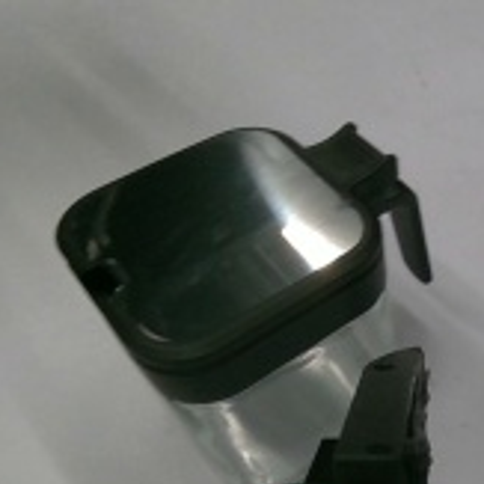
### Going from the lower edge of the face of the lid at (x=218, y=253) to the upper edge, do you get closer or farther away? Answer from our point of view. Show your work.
Normal (right, down, forward): x=-0.21, y=-0.72, z=-0.66
Result: Farther away

